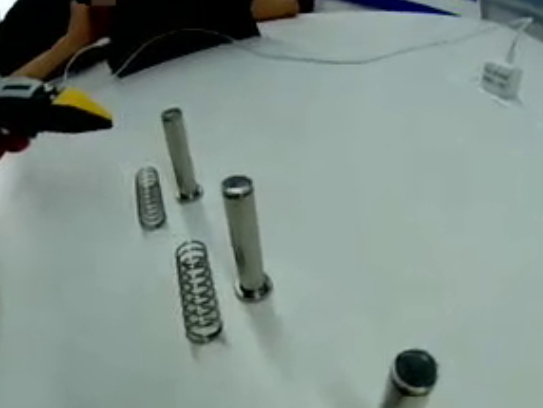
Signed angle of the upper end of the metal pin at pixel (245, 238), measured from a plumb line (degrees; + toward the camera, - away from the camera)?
0
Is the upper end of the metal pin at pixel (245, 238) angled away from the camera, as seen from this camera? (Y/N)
N
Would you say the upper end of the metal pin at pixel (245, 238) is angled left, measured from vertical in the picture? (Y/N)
Y
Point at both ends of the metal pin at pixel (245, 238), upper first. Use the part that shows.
(234, 175) and (256, 300)
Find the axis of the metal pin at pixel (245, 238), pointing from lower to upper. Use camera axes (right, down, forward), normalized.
[-0.09, -0.80, -0.59]
